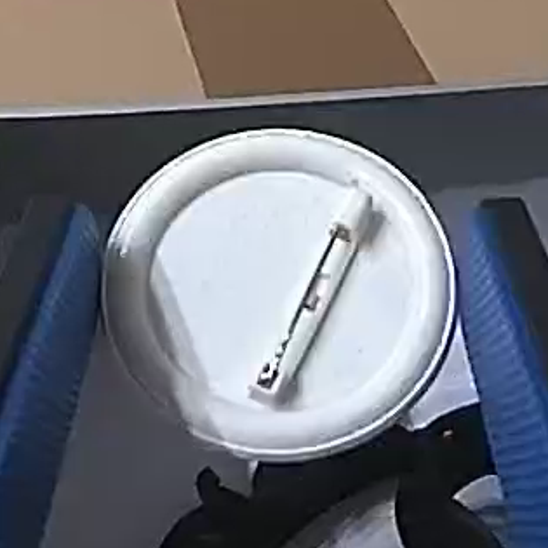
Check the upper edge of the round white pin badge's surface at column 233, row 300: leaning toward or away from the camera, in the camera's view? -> away
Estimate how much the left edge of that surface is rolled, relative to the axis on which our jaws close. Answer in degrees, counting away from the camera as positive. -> 2
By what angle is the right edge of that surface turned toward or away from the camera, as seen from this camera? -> 3 deg toward
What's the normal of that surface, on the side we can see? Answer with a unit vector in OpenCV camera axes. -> (-0.02, -0.33, -0.94)
